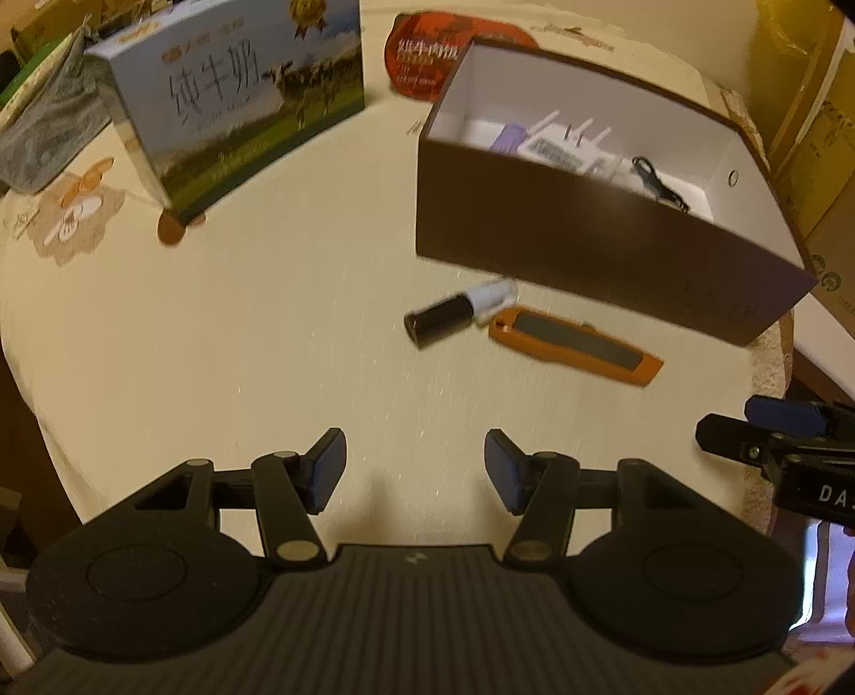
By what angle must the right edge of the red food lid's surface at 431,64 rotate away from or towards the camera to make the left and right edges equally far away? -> Turn it 16° away from the camera.
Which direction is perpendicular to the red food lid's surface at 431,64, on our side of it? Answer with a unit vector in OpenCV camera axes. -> [-0.29, 0.64, -0.71]
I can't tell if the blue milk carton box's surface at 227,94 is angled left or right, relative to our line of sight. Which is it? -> Right.
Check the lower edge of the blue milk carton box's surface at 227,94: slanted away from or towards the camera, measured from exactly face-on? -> Away from the camera.
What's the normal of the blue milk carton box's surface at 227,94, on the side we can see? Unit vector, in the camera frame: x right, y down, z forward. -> [0.78, 0.58, -0.26]
